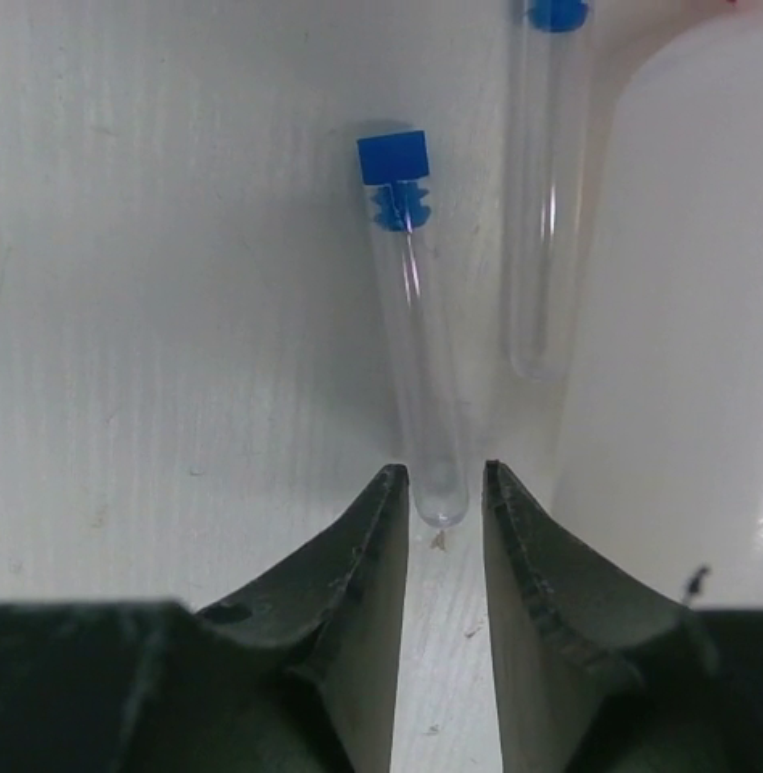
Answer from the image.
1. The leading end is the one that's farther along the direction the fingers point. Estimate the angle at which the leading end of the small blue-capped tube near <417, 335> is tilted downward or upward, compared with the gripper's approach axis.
65 degrees upward.
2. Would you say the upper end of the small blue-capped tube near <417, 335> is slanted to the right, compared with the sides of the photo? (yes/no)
No.
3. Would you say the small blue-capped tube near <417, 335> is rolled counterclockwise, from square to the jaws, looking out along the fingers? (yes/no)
Yes.
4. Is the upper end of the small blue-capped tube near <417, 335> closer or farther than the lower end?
Closer.
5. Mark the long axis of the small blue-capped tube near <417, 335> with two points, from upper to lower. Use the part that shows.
<384, 135> and <449, 527>
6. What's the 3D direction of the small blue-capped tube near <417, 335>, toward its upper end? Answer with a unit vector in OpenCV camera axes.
[-0.17, -0.90, -0.40]
